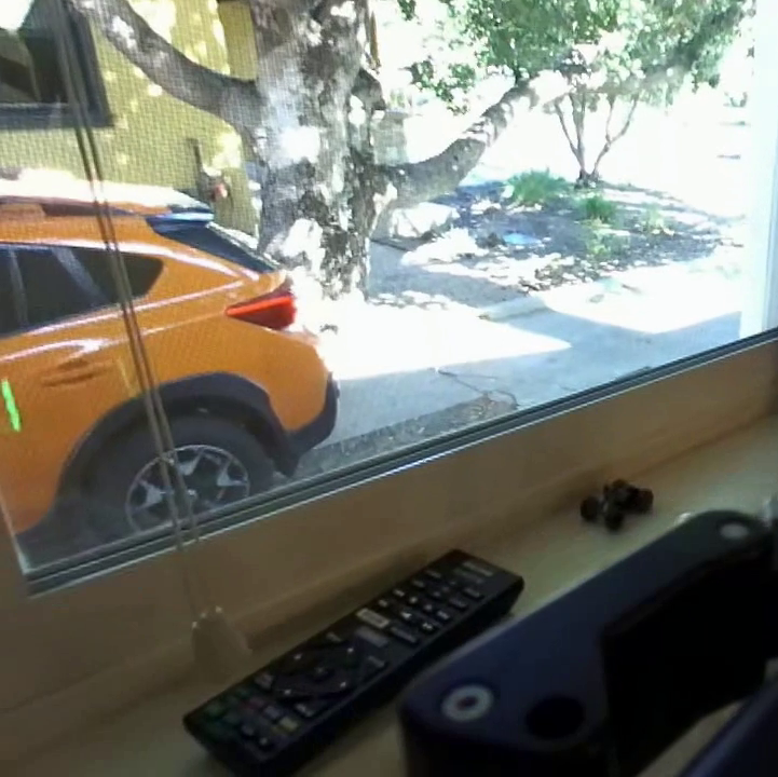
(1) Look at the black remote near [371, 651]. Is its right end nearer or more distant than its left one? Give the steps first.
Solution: Ends: right [509, 558]; left [205, 763]
Axis, left to right (right, down, forward): x=0.78, y=-0.32, z=0.54
Result: More distant
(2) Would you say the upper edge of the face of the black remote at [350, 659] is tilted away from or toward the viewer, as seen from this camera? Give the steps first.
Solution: Normal (right, down, forward): x=-0.10, y=-0.92, z=-0.39
Result: Away
